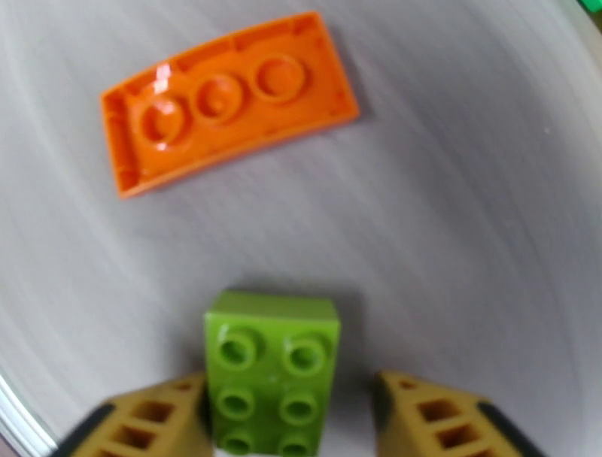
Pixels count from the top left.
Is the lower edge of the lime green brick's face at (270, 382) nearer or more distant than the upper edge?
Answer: more distant
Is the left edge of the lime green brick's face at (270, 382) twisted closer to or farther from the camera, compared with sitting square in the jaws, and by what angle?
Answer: 1° closer
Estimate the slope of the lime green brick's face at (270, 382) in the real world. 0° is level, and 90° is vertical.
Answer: 2°
